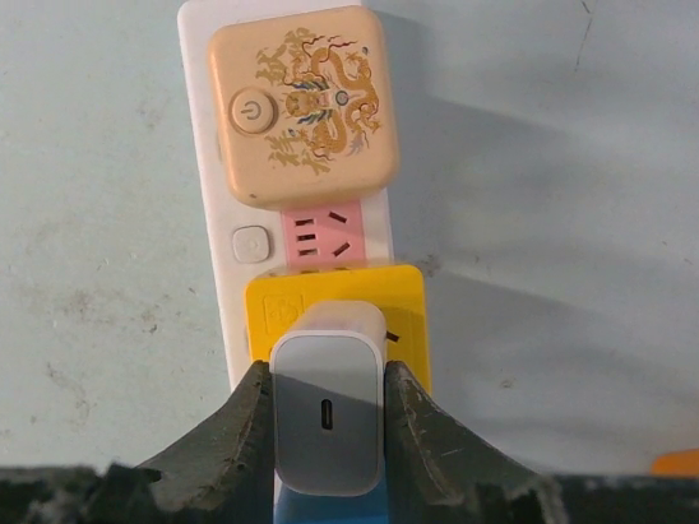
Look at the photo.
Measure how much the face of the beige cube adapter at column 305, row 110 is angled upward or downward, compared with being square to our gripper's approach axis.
43 degrees up

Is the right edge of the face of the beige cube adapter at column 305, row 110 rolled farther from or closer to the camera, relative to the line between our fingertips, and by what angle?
0 degrees

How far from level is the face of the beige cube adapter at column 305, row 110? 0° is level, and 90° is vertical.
1 degree

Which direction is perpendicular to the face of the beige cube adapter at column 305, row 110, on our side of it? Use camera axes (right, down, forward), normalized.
(0.02, 0.05, -1.00)

